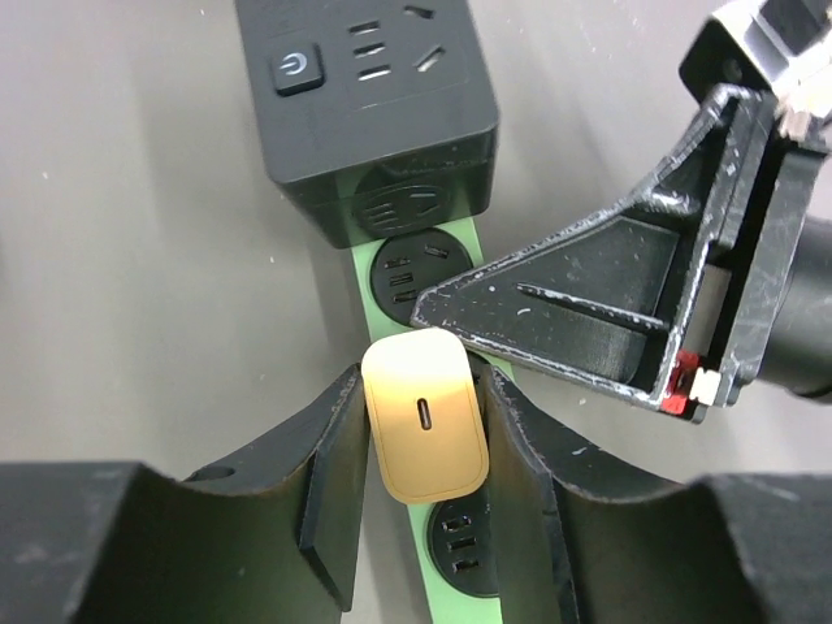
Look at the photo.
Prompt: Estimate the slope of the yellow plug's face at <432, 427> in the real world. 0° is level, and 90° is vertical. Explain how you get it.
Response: Normal (right, down, forward): (-0.02, -0.14, -0.99)
Up: (0.37, -0.24, -0.90)
Result: 24°.

